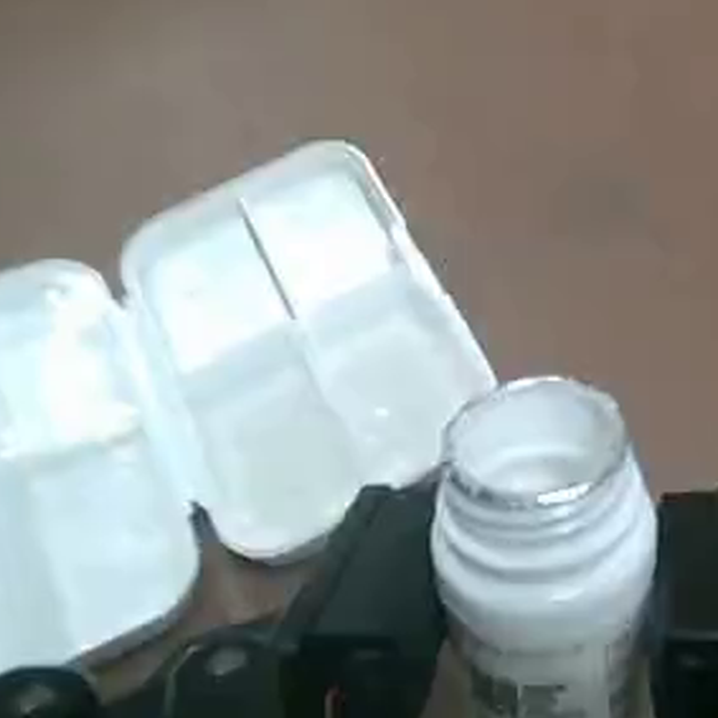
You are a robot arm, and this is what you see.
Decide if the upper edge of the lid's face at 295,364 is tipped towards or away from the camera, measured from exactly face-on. Away.
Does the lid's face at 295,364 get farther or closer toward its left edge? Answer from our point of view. Farther.
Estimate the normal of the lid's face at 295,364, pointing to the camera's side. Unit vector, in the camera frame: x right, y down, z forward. [-0.28, -0.47, -0.84]
